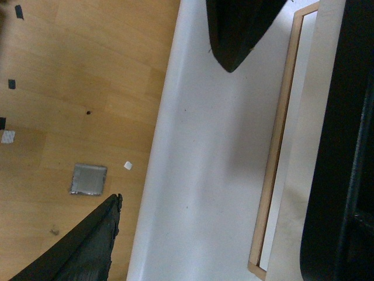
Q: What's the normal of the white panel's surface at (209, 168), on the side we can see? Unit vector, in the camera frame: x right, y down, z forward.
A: x=0.52, y=0.04, z=-0.86
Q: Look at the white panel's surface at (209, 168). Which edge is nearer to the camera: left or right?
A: The left edge.
